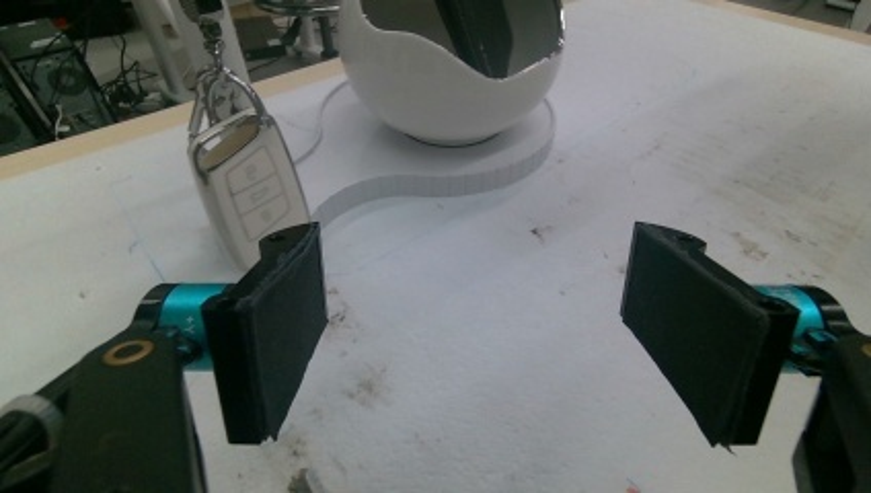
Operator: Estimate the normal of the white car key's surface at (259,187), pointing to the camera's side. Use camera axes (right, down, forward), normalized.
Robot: x=0.76, y=0.27, z=-0.60
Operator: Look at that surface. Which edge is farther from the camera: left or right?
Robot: Right.
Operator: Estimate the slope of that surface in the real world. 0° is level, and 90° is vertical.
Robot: 76°.
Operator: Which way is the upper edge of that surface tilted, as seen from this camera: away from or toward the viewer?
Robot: Toward.
